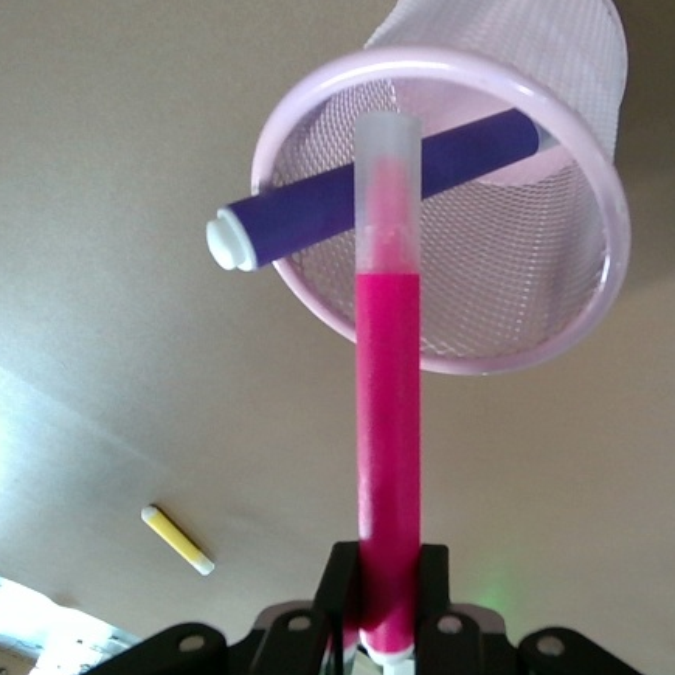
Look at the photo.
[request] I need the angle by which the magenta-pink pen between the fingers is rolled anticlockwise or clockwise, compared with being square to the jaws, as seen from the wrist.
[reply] 1° clockwise
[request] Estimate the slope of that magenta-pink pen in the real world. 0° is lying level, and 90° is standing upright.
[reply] 38°
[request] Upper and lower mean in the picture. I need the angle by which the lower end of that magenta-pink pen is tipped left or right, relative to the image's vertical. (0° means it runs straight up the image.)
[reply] 0°
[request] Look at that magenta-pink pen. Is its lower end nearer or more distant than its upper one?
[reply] more distant
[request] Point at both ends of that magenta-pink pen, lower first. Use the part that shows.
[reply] x=389, y=663 and x=389, y=112
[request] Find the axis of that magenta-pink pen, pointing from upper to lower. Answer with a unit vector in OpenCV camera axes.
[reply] x=0.01, y=0.99, z=0.12
